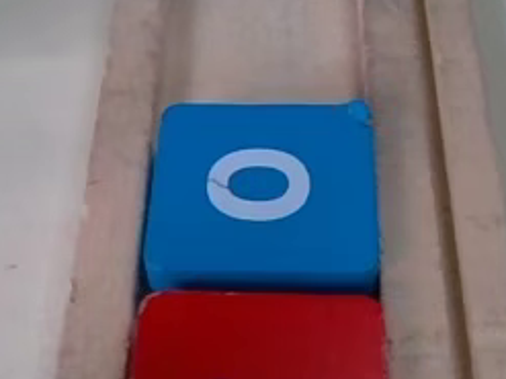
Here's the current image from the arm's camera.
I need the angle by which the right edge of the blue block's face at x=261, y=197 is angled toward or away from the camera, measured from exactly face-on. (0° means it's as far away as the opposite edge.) toward the camera by 2°
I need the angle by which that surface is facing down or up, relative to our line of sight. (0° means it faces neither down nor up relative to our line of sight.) up by 42°
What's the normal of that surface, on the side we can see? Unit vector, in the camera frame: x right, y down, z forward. [-0.03, -0.67, -0.74]
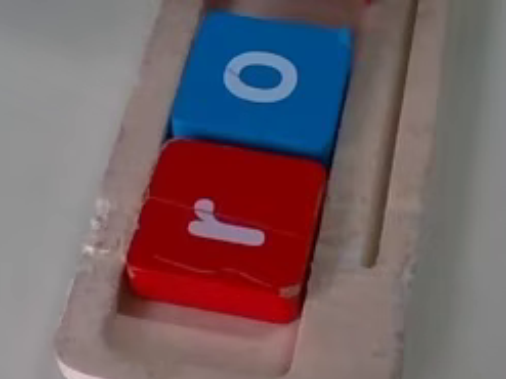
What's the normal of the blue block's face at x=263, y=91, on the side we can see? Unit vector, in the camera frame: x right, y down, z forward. [0.03, -0.66, -0.75]
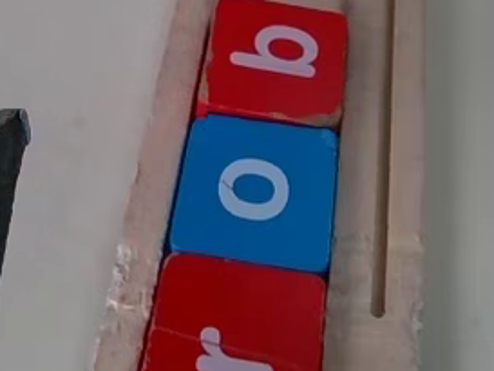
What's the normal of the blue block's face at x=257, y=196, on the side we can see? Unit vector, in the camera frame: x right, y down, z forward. [0.06, -0.41, -0.91]
